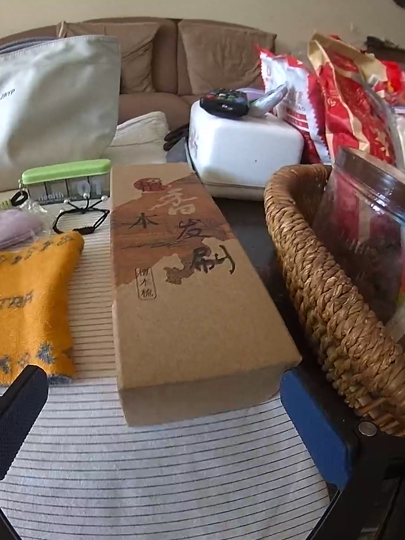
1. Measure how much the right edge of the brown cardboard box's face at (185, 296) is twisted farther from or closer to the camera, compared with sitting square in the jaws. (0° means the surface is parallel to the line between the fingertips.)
0°
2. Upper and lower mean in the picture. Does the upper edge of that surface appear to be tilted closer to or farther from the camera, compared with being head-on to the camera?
farther from the camera
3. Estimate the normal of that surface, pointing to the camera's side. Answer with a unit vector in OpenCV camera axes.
(0.11, -0.74, -0.67)
